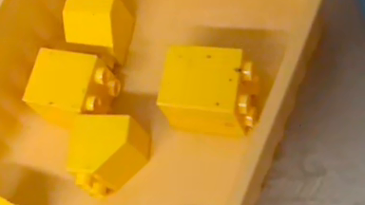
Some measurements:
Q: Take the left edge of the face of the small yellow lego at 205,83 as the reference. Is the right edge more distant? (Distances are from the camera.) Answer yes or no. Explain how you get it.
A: Normal (right, down, forward): x=-0.25, y=-0.35, z=-0.90
Result: No
